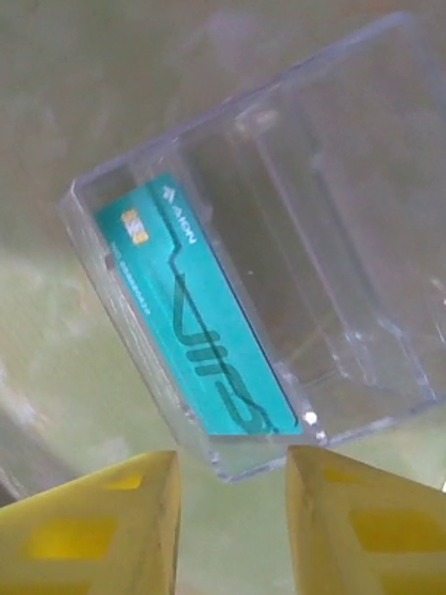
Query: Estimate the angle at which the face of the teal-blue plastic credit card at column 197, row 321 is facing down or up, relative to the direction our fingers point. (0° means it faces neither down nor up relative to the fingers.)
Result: down by 4 deg
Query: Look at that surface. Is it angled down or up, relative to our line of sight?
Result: down
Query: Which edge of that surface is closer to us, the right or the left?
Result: the right edge
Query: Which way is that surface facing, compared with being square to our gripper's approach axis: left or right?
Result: left
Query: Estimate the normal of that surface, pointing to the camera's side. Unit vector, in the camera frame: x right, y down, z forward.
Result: (-0.60, 0.45, -0.66)
